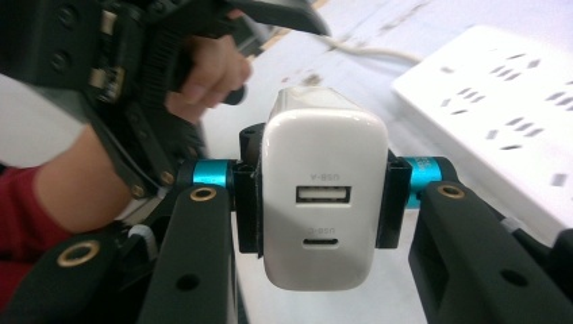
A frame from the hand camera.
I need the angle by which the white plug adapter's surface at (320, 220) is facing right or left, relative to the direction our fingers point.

1 deg left

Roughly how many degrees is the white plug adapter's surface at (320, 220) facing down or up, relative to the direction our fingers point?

1 deg down

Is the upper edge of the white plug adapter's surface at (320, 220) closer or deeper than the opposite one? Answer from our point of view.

closer

